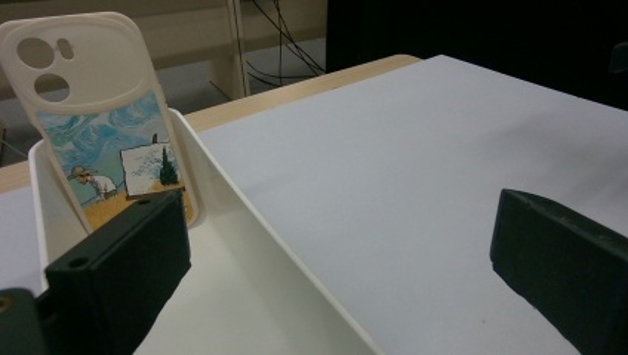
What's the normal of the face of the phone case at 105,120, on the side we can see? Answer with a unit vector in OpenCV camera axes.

(0.49, 0.28, -0.83)

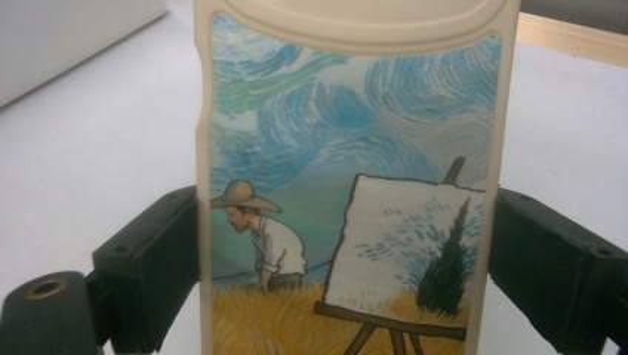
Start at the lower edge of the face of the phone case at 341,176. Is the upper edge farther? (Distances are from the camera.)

no

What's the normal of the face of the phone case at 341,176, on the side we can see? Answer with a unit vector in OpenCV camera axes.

(-0.04, 0.16, -0.99)

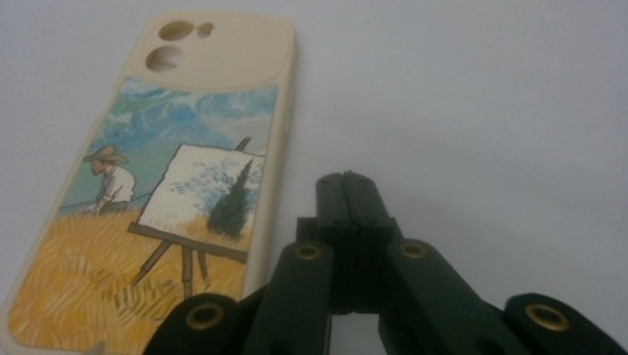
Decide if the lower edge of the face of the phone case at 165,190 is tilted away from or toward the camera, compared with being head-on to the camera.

toward

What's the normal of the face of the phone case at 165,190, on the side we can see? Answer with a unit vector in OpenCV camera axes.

(0.00, -0.47, -0.88)

